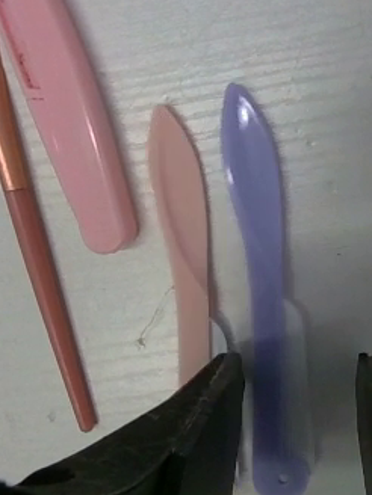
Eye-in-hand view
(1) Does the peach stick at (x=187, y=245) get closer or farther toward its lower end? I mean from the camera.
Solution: farther
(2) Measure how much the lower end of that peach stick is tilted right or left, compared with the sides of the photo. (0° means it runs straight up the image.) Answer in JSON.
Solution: {"direction": "right", "degrees": 7}
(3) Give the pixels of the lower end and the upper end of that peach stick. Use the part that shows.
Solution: (x=203, y=380) and (x=170, y=104)
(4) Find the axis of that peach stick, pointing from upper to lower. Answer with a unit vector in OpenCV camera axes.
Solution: x=0.11, y=0.98, z=0.17
